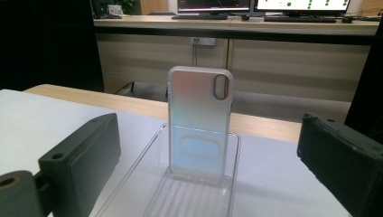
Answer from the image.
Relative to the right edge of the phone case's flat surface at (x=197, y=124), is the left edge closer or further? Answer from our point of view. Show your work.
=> Normal (right, down, forward): (-0.23, 0.40, -0.89)
Result: further
